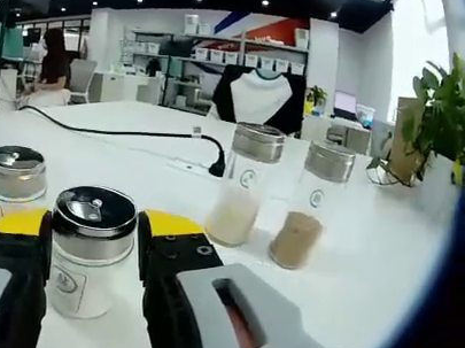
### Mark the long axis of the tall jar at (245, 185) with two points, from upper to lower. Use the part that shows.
(260, 124) and (223, 244)

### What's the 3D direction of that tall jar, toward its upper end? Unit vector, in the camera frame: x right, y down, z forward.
(0.23, -0.91, -0.35)

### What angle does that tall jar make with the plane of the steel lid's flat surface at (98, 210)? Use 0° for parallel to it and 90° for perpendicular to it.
87 degrees.

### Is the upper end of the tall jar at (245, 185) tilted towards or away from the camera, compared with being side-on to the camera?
Towards.

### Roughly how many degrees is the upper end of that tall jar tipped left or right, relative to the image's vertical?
Right by 17 degrees.

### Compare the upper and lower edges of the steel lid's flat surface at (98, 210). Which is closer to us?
Lower.

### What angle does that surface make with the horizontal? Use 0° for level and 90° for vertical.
2 degrees.

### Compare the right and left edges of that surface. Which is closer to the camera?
Left.

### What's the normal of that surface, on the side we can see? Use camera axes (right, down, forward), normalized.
(0.27, -0.89, -0.37)

